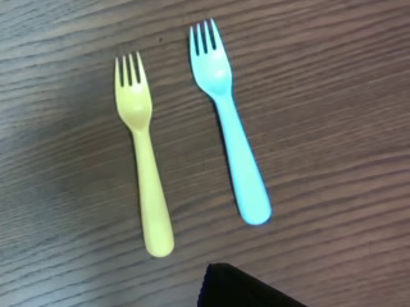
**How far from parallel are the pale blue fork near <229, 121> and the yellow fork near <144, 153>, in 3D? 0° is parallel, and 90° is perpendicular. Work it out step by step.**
Ends: upper <197, 24>; lower <262, 224>
Axis, lower to upper (right, down, forward): x=-0.27, y=-0.92, z=-0.28
Other ends: upper <124, 55>; lower <163, 256>
Other axis, lower to upper: x=-0.14, y=-0.96, z=-0.23
Result: 8 deg

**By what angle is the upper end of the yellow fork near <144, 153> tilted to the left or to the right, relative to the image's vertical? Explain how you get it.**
Ends: upper <124, 55>; lower <163, 256>
Result: 11 deg left

